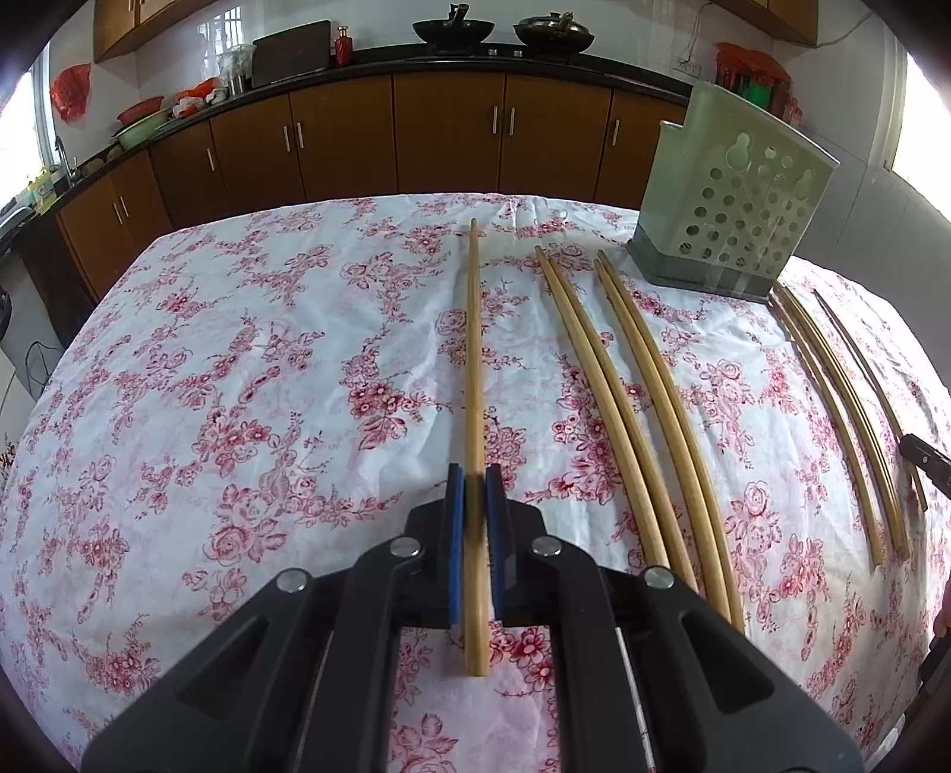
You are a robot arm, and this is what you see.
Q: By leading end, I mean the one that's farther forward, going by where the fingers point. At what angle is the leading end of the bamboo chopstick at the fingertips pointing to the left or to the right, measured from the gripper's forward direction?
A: 0°
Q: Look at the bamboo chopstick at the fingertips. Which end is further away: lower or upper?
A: the upper end
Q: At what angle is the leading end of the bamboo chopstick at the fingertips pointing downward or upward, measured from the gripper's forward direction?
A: upward by 35°
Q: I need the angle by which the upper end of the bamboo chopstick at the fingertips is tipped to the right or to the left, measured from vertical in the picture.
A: 0°
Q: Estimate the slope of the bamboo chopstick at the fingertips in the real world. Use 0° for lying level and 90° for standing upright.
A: 1°
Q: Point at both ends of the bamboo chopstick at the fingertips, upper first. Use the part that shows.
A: (473, 218) and (476, 675)
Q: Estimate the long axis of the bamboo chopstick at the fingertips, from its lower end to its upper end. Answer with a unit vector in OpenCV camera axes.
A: x=-0.01, y=-0.77, z=0.64
